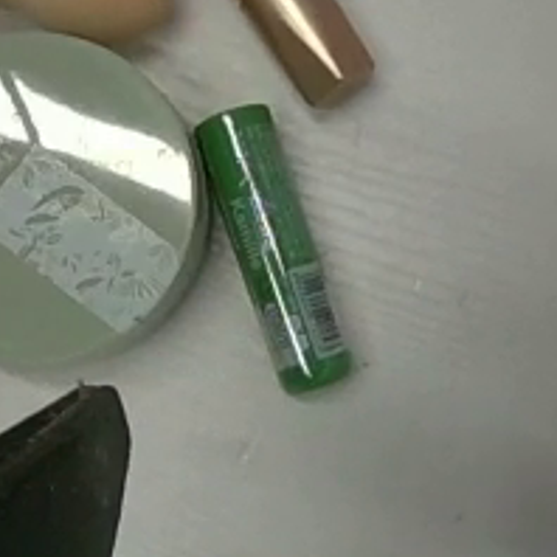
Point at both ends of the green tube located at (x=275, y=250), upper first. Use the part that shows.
(x=225, y=113) and (x=325, y=386)

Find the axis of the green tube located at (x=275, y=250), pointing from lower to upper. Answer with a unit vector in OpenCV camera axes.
(-0.34, -0.94, 0.06)

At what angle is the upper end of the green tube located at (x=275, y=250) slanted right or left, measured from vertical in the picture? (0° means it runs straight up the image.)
20° left

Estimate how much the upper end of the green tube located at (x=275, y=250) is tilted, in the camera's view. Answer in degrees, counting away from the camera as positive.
5

